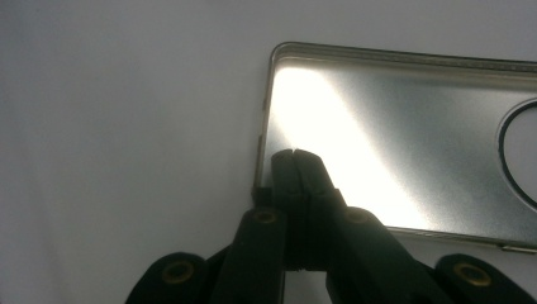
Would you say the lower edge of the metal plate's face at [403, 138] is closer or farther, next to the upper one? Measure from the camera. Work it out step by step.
Normal (right, down, forward): x=-0.02, y=-0.25, z=-0.97
Result: closer
